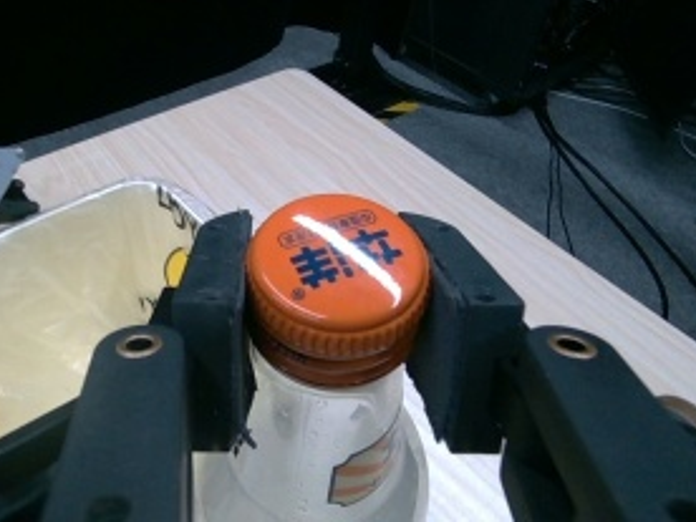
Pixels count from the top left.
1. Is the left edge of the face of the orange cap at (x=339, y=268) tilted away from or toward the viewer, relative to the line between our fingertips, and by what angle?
toward by 1°
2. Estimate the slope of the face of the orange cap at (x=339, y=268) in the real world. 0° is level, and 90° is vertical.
4°
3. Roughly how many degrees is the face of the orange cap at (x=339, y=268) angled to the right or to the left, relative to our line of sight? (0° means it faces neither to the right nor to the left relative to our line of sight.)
right by 8°
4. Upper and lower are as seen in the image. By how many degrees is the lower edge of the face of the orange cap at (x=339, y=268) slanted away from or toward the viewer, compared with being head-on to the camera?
toward by 44°
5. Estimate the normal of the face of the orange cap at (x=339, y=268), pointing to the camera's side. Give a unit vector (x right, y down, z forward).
[0.11, -0.70, -0.70]
